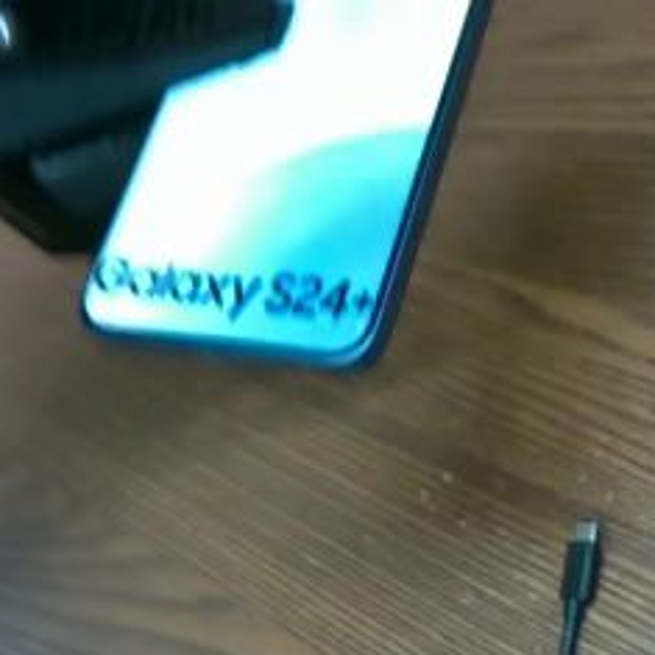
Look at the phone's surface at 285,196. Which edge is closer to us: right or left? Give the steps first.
Normal (right, down, forward): x=-0.43, y=-0.43, z=-0.79
Result: the right edge
